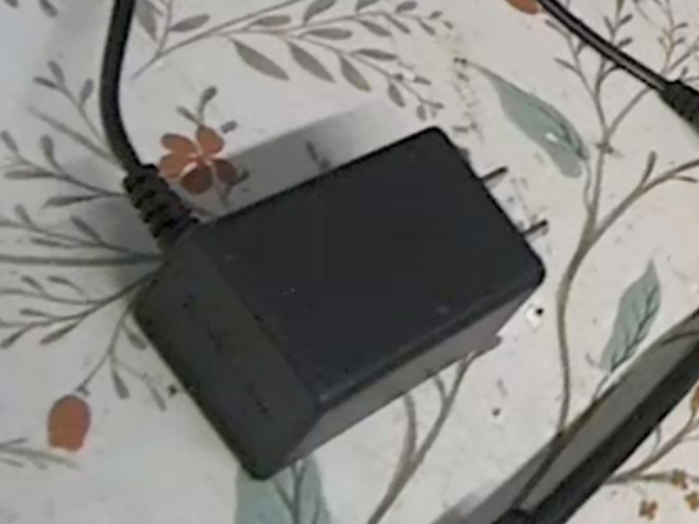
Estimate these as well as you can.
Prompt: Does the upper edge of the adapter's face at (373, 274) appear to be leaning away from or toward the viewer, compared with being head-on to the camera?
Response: Away from the viewer

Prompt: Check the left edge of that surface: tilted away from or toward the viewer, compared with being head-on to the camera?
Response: Toward the viewer

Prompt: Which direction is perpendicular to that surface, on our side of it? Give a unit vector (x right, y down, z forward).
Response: x=0.37, y=-0.49, z=-0.79

